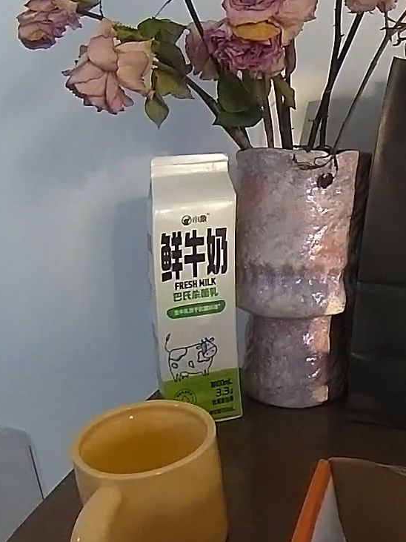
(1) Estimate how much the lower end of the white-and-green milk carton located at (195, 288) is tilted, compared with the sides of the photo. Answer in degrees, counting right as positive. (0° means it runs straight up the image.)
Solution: 1
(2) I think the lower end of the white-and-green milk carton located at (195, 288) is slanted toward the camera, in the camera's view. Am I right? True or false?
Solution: false
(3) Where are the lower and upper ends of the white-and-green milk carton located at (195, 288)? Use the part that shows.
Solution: (202, 423) and (199, 153)
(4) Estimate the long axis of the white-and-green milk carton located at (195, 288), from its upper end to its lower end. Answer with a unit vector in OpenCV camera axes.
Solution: [0.03, 0.99, 0.15]
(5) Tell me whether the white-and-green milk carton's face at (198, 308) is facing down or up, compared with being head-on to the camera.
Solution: down
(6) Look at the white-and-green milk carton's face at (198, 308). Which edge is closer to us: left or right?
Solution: left
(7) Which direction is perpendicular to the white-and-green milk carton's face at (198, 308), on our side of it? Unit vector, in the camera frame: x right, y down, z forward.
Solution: [0.19, 0.17, -0.97]
